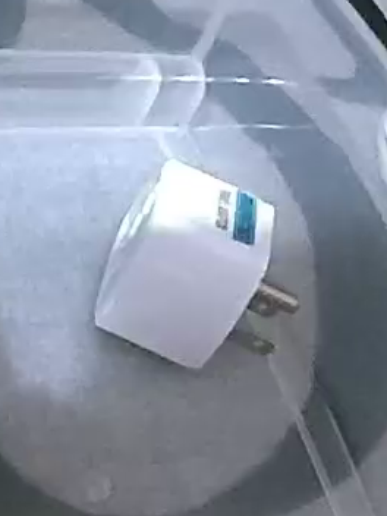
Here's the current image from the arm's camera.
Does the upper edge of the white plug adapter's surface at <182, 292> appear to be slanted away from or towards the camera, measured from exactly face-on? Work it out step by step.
Normal (right, down, forward): [-0.10, 0.59, -0.80]
Result: Towards the camera.
